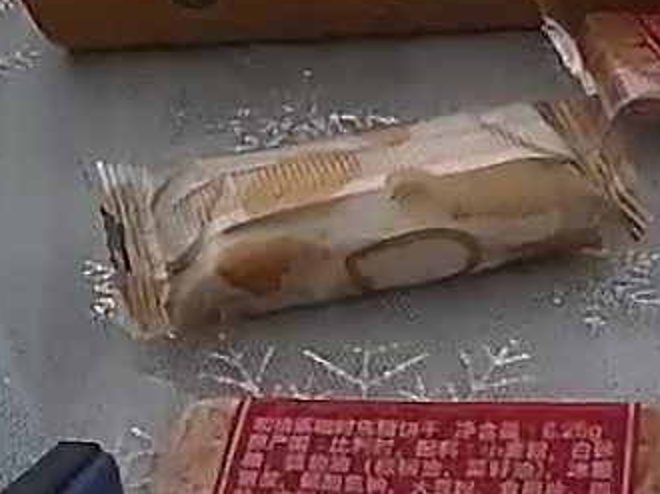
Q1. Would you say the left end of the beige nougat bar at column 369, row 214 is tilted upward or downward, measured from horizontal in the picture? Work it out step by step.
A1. Ends: left column 110, row 268; right column 629, row 159
Result: downward

